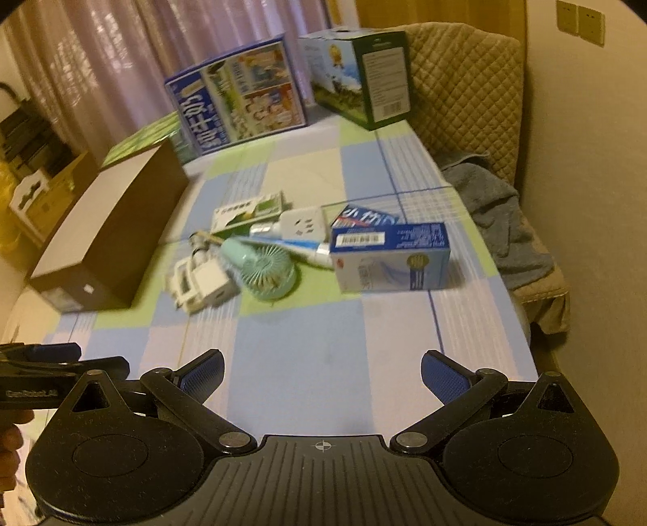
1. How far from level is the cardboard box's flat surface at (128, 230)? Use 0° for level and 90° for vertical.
89°
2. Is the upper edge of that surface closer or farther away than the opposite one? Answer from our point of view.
Farther away
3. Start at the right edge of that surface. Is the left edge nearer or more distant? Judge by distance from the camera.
Nearer
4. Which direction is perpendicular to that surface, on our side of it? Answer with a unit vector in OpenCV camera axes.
x=0.98, y=-0.10, z=-0.16
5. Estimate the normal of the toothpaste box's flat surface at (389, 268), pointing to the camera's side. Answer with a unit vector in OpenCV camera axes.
x=-0.13, y=0.73, z=-0.67
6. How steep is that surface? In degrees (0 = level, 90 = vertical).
86°
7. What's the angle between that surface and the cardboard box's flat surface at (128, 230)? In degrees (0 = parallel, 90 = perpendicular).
85°
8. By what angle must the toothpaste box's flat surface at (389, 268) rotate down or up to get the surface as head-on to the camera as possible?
Turn it 48° up
